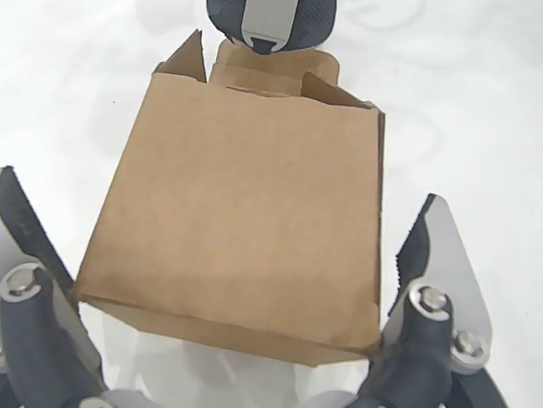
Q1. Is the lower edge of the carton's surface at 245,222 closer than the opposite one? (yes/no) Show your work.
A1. Normal (right, down, forward): x=0.12, y=-0.38, z=-0.92
Result: yes

